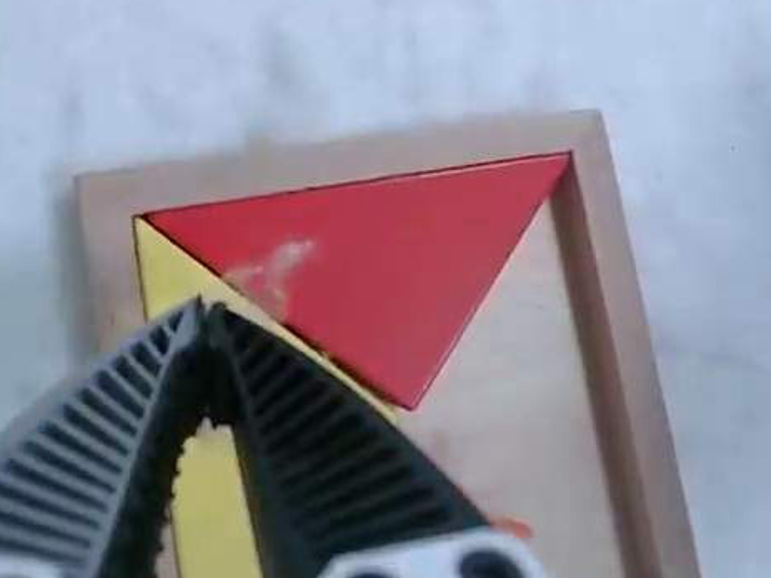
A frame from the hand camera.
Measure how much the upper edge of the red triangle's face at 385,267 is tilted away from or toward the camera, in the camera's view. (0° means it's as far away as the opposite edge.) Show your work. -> Normal (right, down, forward): x=0.34, y=-0.04, z=-0.94
Result: 4 deg away
